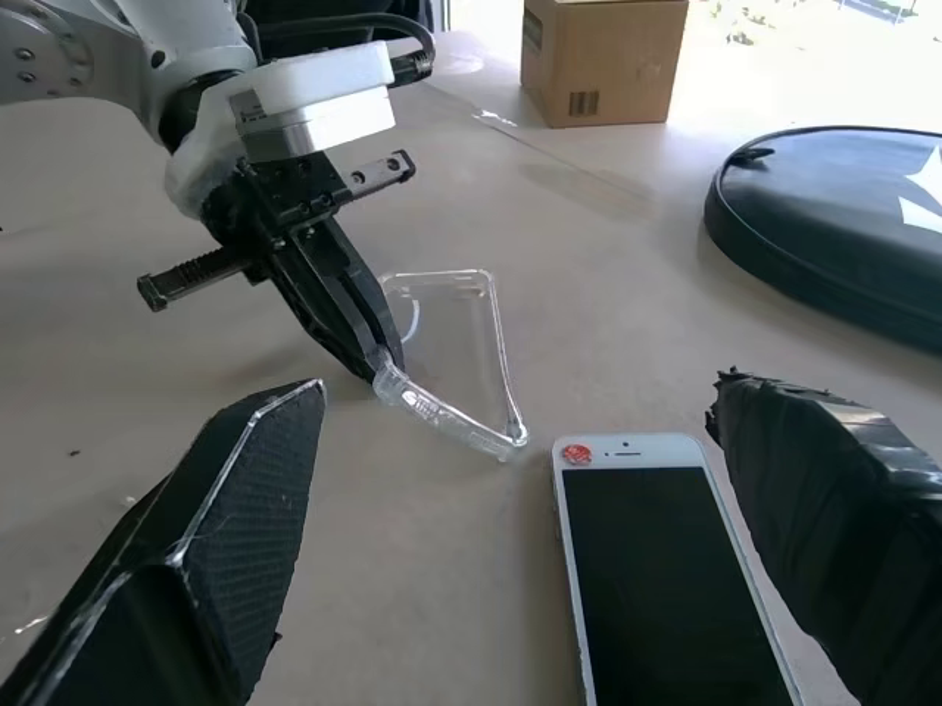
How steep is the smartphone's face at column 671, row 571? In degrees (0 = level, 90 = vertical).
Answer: 1 degree
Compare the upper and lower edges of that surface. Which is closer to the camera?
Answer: lower
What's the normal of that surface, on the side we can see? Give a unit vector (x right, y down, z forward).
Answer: [-0.01, -0.77, -0.63]
